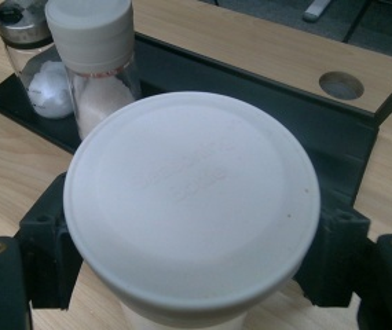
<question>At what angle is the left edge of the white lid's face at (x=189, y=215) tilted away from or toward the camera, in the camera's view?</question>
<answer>3° toward</answer>
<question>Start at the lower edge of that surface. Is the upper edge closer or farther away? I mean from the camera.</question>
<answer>Farther away</answer>
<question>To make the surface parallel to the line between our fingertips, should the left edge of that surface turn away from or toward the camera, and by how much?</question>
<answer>Turn it 4° toward the camera</answer>
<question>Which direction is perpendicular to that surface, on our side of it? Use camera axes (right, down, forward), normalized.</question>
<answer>x=0.06, y=-0.55, z=-0.83</answer>
